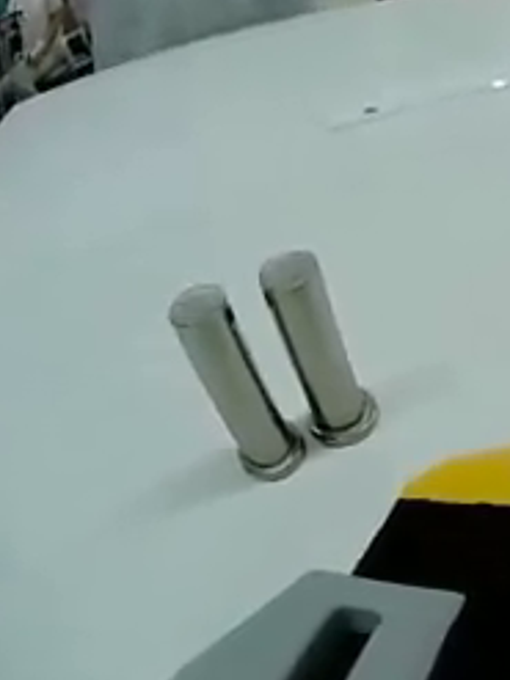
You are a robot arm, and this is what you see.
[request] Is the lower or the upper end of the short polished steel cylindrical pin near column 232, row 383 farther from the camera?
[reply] the lower end
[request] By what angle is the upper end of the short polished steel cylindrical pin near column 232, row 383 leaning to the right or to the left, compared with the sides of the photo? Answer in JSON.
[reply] {"direction": "left", "degrees": 27}
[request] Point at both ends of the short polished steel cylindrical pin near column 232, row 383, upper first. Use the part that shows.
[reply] column 188, row 289 and column 284, row 474
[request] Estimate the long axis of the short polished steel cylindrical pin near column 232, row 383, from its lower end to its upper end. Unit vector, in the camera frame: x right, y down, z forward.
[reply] x=-0.33, y=-0.75, z=-0.57
